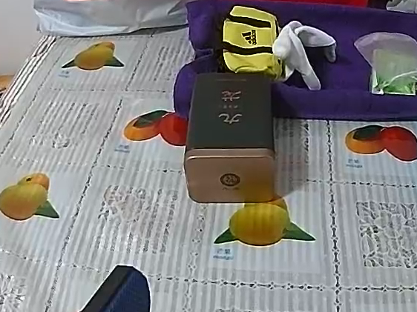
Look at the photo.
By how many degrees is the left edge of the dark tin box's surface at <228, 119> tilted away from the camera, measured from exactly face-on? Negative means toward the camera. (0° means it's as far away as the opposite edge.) 5
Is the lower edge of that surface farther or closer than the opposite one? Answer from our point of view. Closer.
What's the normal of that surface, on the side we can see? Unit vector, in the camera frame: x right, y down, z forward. [-0.10, -0.68, -0.73]
